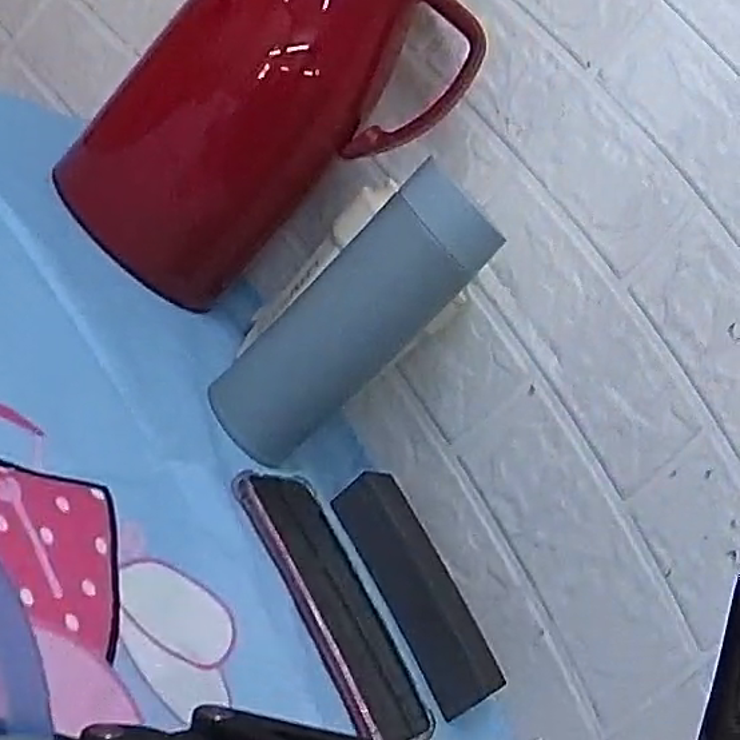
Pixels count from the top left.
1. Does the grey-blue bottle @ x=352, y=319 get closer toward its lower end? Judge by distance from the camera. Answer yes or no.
no
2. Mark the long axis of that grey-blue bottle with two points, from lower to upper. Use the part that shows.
x=232, y=439 and x=466, y=195
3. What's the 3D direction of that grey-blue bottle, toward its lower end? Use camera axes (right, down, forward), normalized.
[-0.72, 0.65, 0.24]
